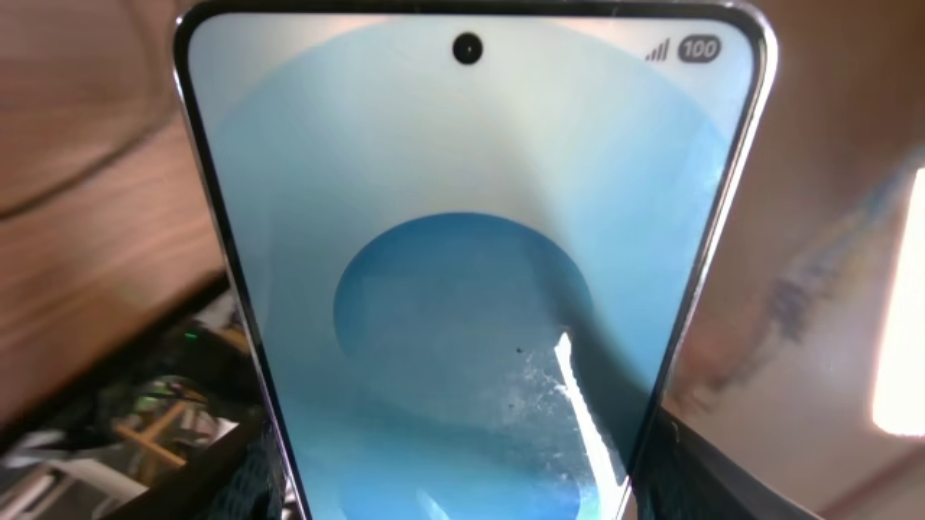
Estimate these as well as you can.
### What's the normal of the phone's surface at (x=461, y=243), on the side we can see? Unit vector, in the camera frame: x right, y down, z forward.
x=-0.02, y=0.48, z=-0.87

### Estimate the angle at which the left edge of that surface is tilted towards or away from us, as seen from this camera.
2° away from us.

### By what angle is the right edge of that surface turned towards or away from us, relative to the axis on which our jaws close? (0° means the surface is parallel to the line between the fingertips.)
1° towards us.

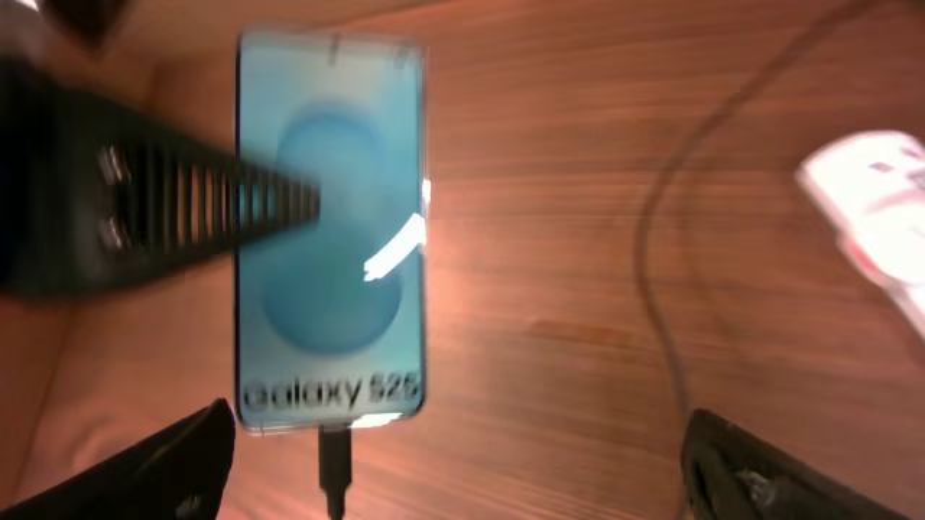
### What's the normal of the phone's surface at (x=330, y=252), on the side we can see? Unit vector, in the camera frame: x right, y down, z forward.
x=0.28, y=-0.05, z=-0.96

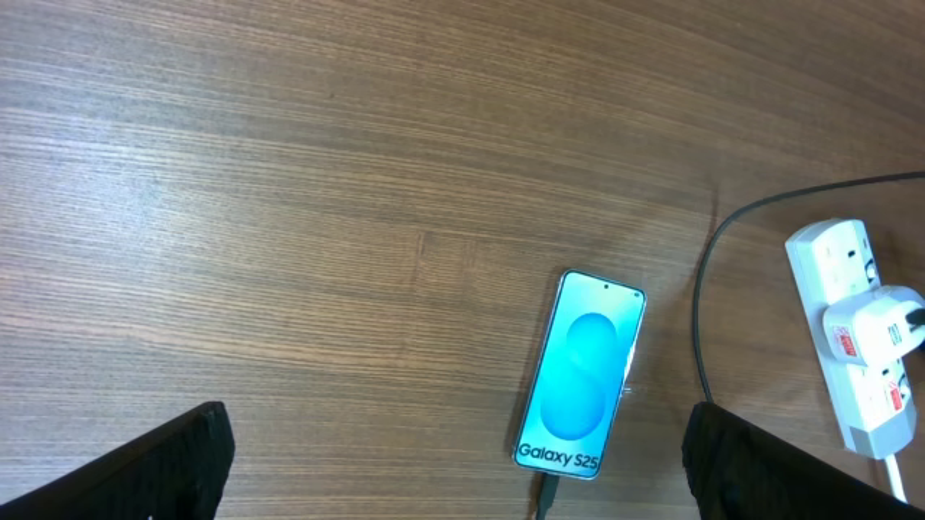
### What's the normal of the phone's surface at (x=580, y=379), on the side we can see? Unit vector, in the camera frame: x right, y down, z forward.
x=0.20, y=0.03, z=-0.98

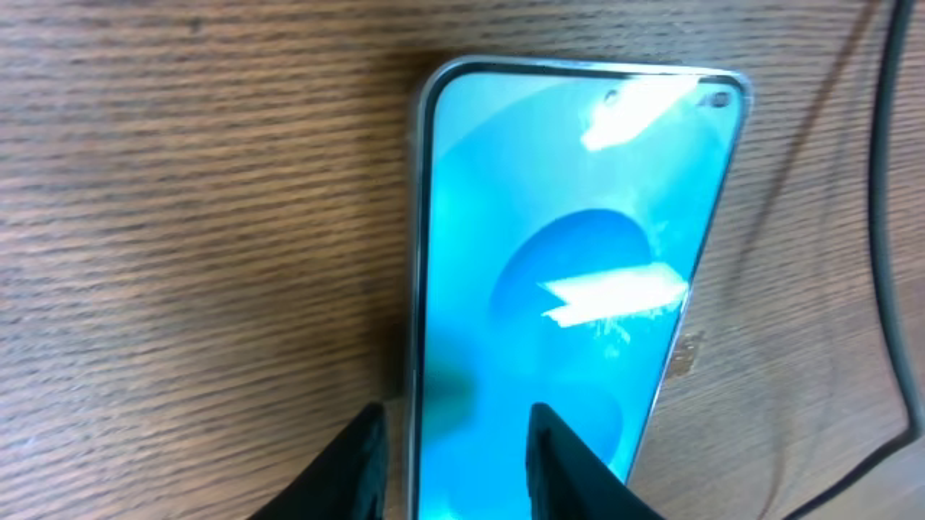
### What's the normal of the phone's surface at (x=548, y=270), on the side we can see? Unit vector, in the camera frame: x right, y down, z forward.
x=0.34, y=0.43, z=-0.84

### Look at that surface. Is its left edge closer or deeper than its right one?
Closer.

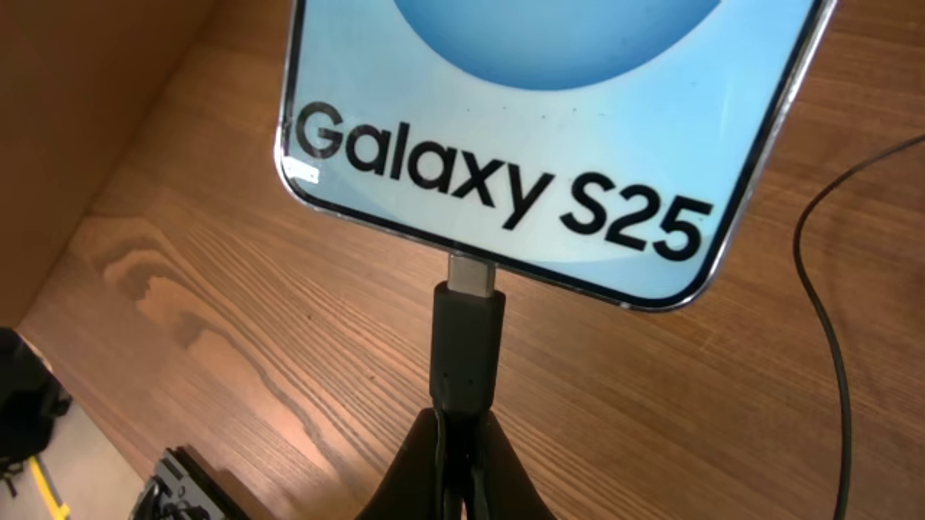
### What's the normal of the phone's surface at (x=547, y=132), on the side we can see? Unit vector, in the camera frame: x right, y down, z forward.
x=-0.25, y=0.20, z=-0.95

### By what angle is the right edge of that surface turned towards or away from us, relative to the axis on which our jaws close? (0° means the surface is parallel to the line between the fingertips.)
15° towards us.

